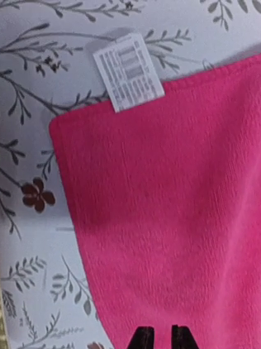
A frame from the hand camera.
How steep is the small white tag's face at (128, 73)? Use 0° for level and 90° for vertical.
1°

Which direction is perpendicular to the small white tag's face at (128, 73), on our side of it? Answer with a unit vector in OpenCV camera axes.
[-0.09, 0.12, -0.99]

